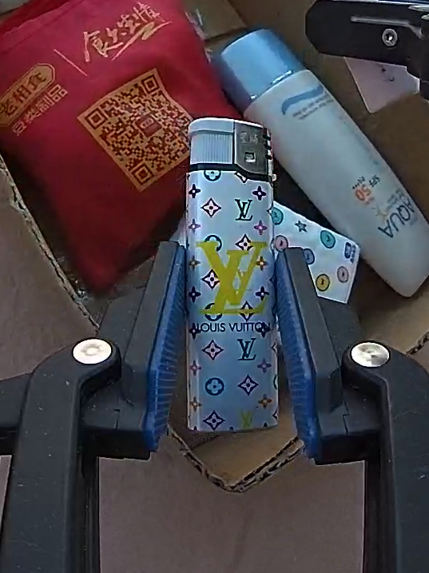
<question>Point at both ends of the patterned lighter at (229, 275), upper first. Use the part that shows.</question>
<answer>(226, 118) and (233, 431)</answer>
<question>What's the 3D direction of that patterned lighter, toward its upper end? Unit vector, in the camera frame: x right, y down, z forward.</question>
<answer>[-0.02, -1.00, 0.02]</answer>
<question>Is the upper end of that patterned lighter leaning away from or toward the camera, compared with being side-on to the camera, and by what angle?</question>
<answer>3° away from the camera</answer>
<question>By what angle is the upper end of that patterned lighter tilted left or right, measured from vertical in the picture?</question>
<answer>1° left</answer>
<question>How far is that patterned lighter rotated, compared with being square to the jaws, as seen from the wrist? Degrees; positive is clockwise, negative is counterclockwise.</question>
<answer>-2</answer>
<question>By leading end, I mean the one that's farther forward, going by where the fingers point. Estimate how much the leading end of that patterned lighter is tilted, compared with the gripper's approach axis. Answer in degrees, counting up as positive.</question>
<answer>55</answer>
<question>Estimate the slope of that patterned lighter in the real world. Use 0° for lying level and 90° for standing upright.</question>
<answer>9°</answer>
